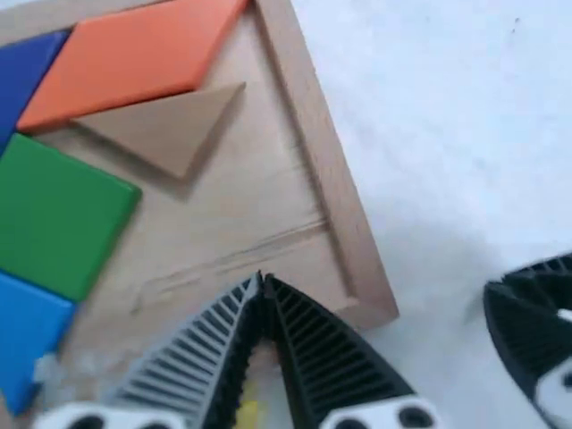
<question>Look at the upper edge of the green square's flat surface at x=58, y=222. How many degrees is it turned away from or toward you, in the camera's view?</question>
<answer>toward by 2 degrees</answer>
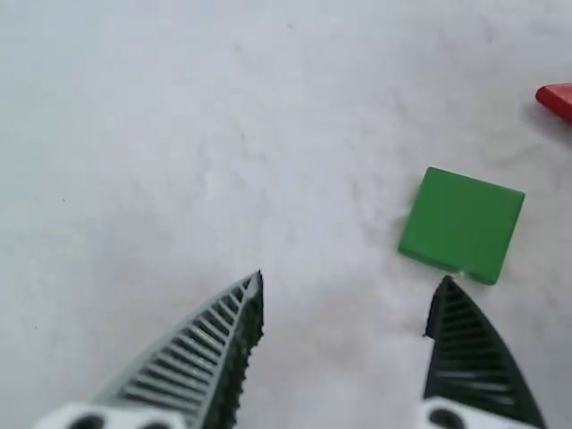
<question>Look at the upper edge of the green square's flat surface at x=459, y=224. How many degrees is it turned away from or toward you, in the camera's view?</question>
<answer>away by 16 degrees</answer>
